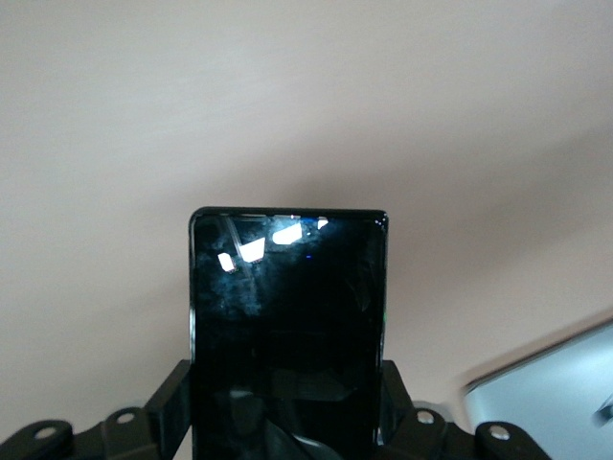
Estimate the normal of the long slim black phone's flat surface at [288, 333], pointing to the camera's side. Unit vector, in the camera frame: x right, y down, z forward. (-0.04, 0.05, -1.00)
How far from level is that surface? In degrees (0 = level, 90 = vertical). 16 degrees
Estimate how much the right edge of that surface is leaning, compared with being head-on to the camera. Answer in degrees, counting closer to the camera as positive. 5
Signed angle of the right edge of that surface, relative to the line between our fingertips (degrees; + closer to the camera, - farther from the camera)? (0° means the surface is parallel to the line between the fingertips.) 2
